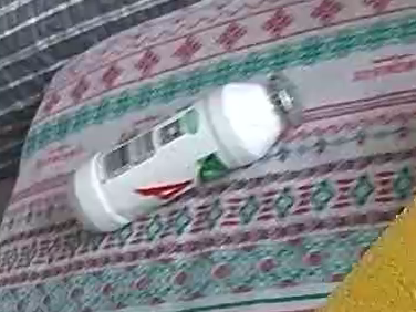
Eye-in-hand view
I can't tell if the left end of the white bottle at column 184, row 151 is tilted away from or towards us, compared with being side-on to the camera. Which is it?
Away.

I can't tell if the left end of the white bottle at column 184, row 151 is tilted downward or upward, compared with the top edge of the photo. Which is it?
Down.

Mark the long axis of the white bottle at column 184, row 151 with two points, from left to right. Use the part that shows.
column 74, row 210 and column 296, row 97

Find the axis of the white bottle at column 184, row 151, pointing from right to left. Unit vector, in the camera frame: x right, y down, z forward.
(-0.87, 0.41, 0.28)

